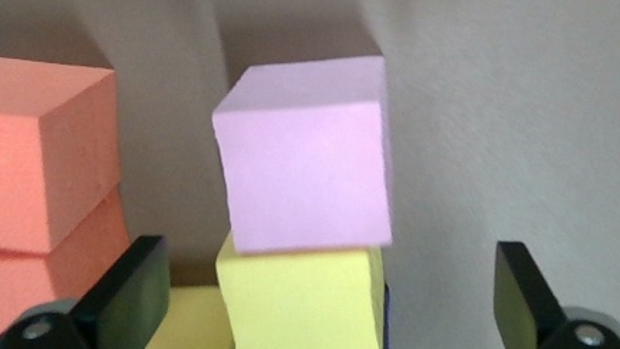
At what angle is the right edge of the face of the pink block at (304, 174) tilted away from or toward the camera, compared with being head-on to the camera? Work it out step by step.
Normal (right, down, forward): [-0.10, 0.46, -0.88]
Result: toward by 7 degrees
